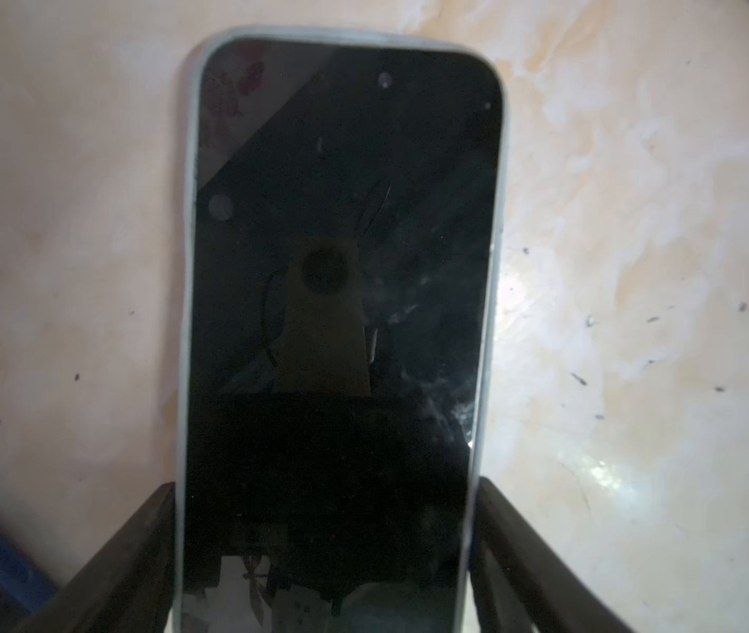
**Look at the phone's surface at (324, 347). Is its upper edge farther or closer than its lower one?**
Closer.

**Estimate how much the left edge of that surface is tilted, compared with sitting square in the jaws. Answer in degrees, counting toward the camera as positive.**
1

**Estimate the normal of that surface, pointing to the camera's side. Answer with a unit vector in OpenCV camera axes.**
x=0.19, y=0.08, z=-0.98

